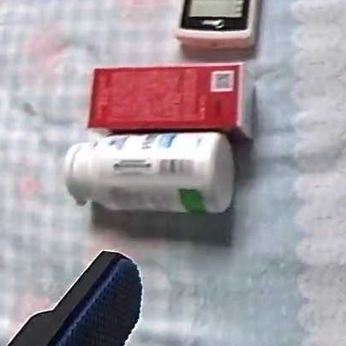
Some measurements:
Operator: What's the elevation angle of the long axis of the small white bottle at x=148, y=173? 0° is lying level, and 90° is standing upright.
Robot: 2°
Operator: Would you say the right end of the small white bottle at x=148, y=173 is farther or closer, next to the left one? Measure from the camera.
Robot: closer
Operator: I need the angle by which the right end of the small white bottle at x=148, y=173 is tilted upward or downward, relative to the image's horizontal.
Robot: down by 1°
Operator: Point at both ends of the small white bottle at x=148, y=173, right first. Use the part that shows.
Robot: x=233, y=174 and x=64, y=170
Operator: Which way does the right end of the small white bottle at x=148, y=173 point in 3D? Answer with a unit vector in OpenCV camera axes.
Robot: (0.92, 0.01, -0.39)
